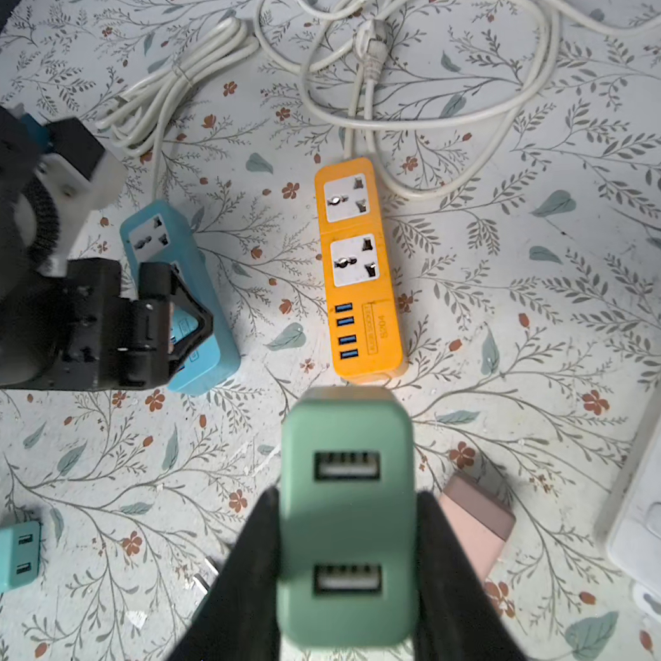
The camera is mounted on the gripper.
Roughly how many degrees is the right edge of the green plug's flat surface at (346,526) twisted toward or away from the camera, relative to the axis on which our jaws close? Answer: 2 degrees toward the camera
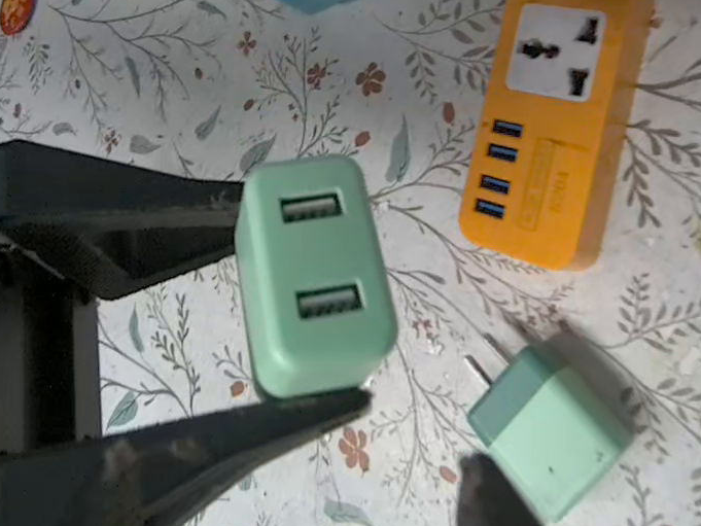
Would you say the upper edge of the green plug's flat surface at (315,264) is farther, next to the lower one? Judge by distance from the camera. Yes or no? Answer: yes
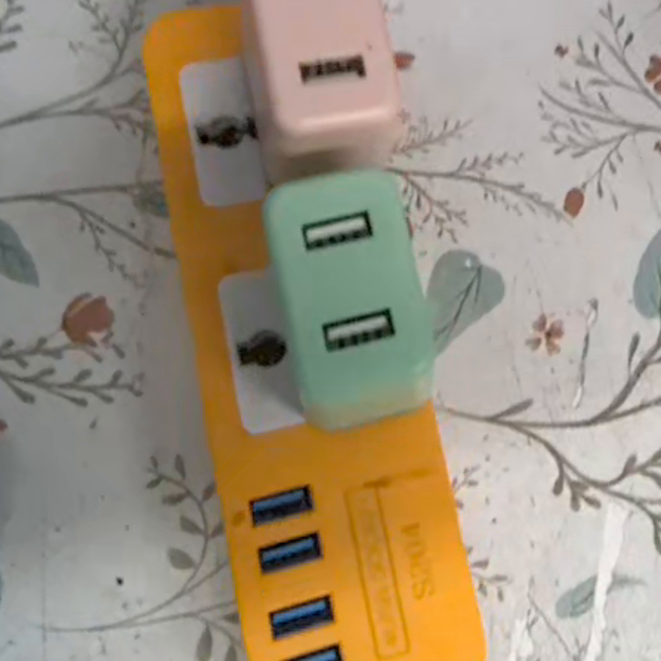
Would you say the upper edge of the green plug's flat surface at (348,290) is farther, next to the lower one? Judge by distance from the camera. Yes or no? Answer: yes
